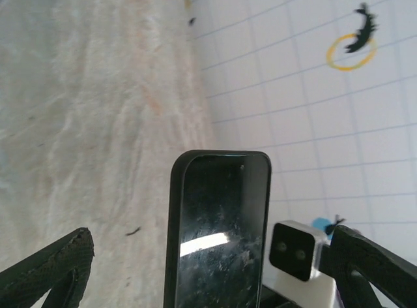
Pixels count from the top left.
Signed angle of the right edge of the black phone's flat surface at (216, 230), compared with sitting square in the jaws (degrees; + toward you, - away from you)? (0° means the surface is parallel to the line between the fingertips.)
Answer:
-39
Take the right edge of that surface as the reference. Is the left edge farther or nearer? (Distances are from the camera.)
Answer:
Nearer
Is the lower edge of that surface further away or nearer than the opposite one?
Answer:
Further away
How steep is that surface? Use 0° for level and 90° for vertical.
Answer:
25 deg
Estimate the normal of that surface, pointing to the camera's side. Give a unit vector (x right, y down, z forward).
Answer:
[0.62, 0.13, -0.77]
